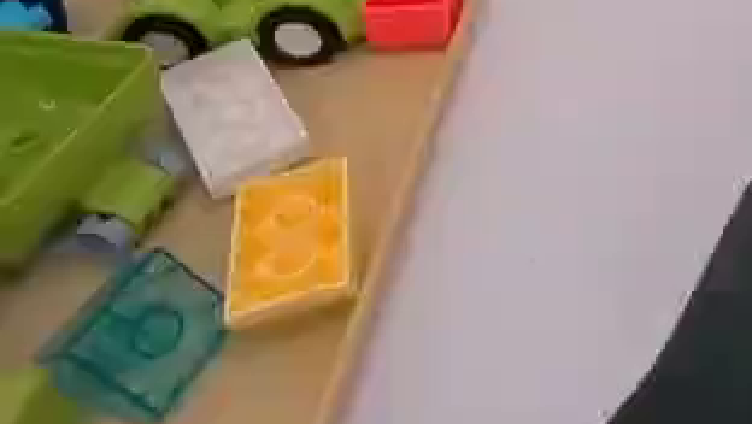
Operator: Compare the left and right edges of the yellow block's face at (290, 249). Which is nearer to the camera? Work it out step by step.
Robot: Normal (right, down, forward): [-0.22, -0.63, -0.74]
Result: The right edge
